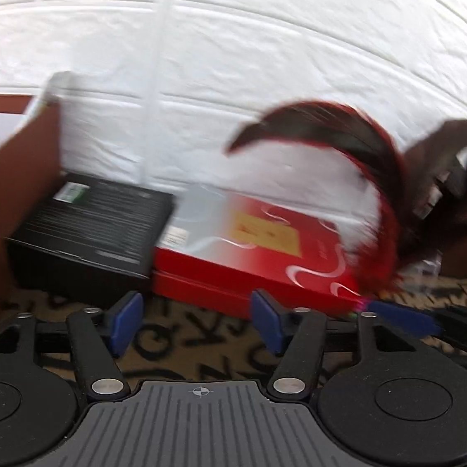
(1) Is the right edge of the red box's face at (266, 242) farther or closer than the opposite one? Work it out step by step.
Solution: Normal (right, down, forward): x=0.30, y=-0.77, z=-0.56
Result: Farther.
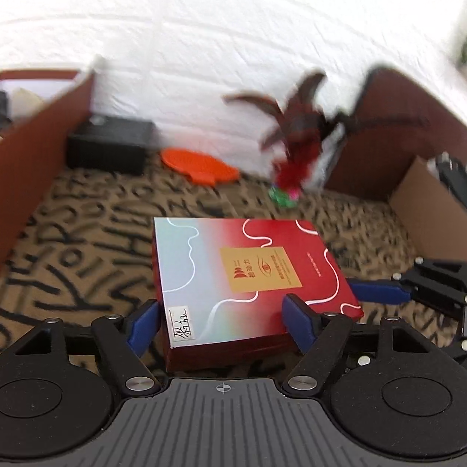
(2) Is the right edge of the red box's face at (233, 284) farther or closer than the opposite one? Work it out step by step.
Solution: Normal (right, down, forward): x=0.24, y=-0.71, z=-0.66
Result: Farther.
